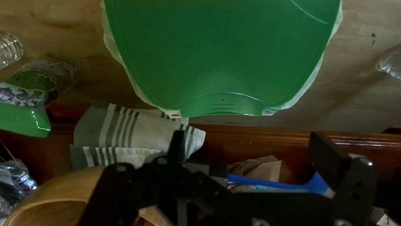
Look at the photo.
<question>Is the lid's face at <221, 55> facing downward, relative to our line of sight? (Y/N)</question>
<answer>Y</answer>
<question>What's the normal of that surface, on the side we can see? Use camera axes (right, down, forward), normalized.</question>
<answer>(0.03, 0.44, -0.90)</answer>
